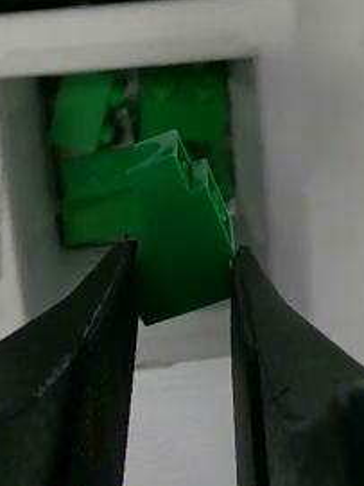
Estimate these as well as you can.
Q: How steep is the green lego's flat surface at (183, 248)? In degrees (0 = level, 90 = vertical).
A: 4°.
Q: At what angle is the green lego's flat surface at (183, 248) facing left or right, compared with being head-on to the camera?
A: 2° right.
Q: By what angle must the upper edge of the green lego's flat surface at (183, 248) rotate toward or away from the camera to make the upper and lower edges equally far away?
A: Turn it 22° away from the camera.
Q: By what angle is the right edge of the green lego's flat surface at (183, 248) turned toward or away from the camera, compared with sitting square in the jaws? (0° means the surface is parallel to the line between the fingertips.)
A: 5° away.
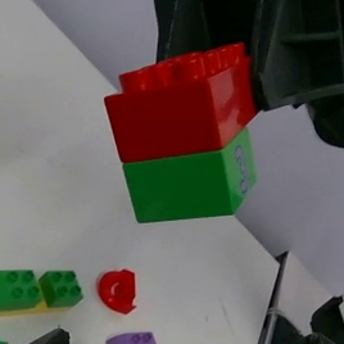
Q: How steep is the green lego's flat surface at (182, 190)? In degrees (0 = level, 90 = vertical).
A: 85°.
